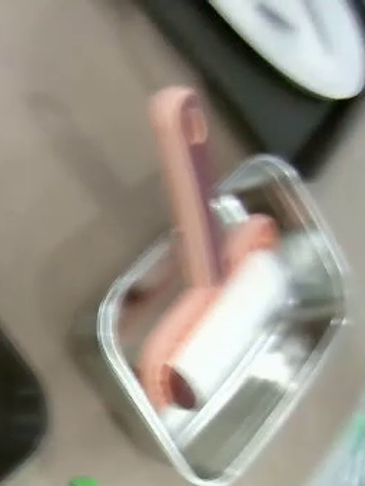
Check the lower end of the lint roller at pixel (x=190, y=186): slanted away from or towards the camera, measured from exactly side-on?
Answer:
Away from the camera.
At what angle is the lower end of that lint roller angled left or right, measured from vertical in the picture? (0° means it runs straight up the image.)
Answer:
Right by 11 degrees.
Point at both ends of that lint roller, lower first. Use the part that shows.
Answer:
(x=205, y=286) and (x=167, y=87)
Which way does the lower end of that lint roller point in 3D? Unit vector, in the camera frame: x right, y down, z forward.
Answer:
(0.13, 0.77, 0.62)
